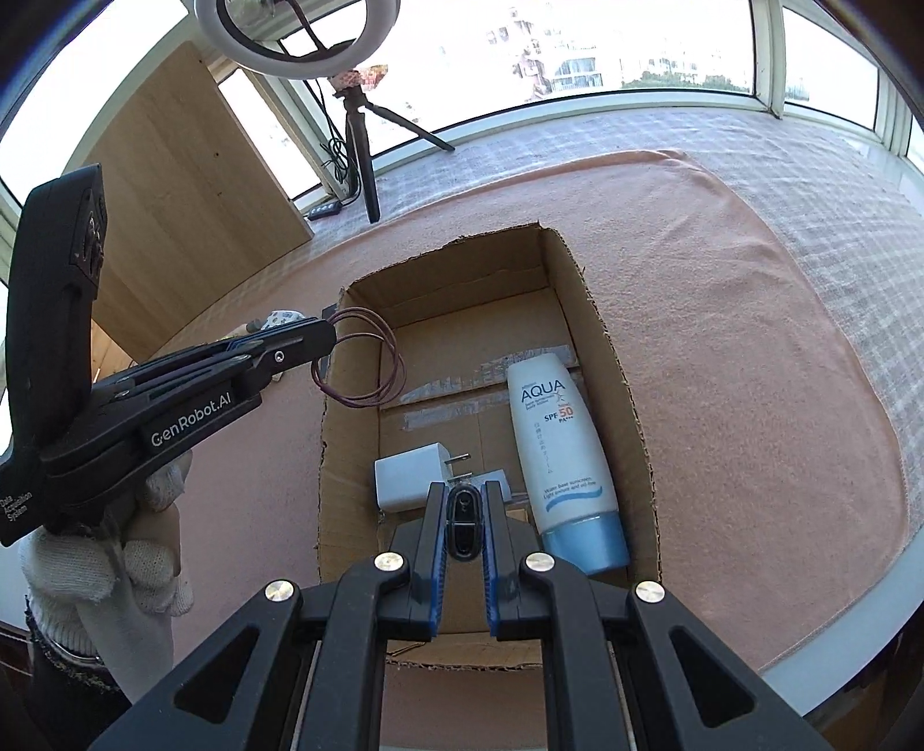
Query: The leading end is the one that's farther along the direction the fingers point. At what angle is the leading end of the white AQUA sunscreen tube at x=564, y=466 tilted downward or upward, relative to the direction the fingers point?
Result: upward by 42°
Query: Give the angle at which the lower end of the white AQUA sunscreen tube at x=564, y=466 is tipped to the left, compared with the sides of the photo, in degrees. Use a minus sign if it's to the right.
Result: -13
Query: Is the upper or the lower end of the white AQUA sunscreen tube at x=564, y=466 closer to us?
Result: the lower end
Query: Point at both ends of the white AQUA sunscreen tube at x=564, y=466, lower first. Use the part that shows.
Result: x=586, y=577 and x=536, y=356
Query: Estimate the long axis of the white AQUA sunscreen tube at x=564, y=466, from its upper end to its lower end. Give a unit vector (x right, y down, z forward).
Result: [0.09, 0.79, -0.61]
